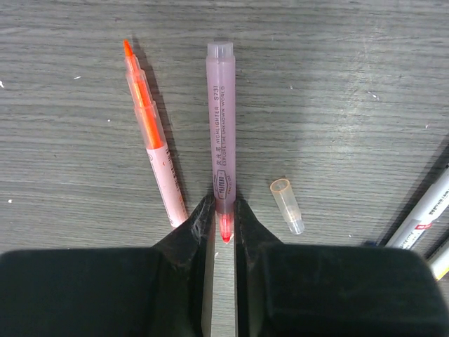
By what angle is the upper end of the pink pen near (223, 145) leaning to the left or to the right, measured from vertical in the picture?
1 degree left
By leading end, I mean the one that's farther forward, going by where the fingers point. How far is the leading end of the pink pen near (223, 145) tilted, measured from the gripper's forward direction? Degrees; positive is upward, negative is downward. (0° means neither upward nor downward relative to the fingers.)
72
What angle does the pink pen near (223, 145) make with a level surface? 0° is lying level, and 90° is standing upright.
0 degrees
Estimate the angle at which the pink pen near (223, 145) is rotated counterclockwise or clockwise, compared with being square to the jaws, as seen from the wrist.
2 degrees CCW
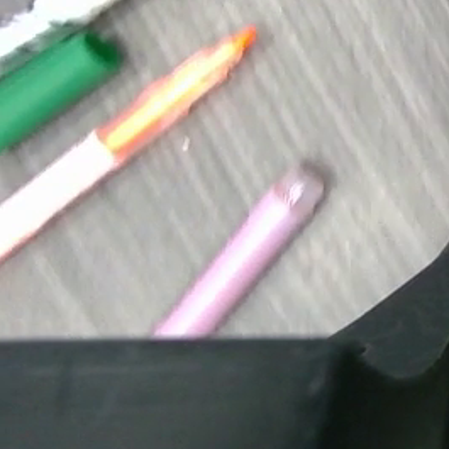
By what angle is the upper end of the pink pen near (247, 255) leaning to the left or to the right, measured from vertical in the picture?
40 degrees right
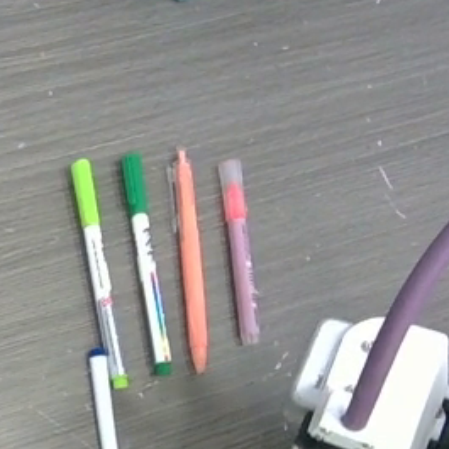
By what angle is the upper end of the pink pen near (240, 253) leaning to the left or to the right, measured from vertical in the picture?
7 degrees left
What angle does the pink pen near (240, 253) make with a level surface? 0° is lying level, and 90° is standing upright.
1 degree
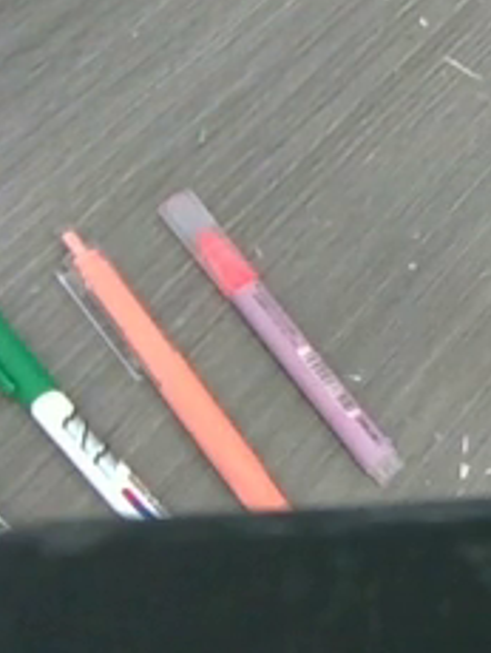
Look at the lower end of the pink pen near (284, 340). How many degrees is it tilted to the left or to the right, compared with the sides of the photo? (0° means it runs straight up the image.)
38 degrees right
